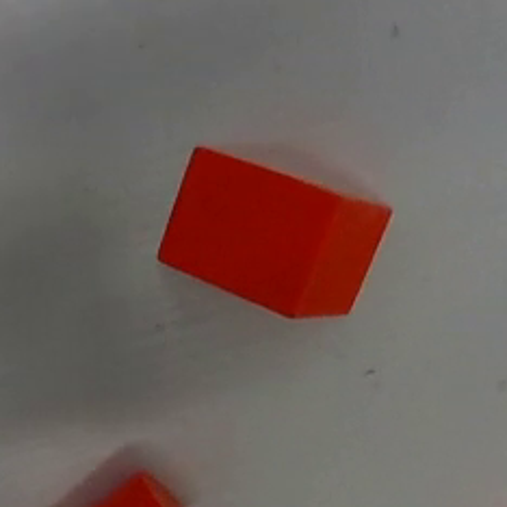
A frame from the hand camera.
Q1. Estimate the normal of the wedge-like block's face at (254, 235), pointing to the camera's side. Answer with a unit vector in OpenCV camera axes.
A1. x=-0.36, y=-0.09, z=-0.93

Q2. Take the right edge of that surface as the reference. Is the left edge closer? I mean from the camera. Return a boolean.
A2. false

